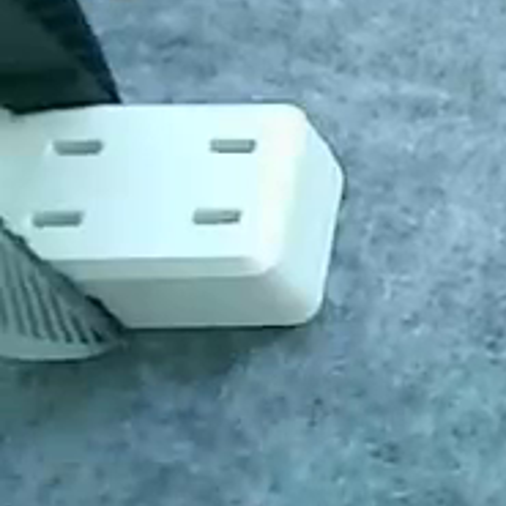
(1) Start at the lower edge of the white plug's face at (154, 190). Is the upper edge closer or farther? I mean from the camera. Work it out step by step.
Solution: Normal (right, down, forward): [-0.31, -0.45, -0.84]
Result: farther
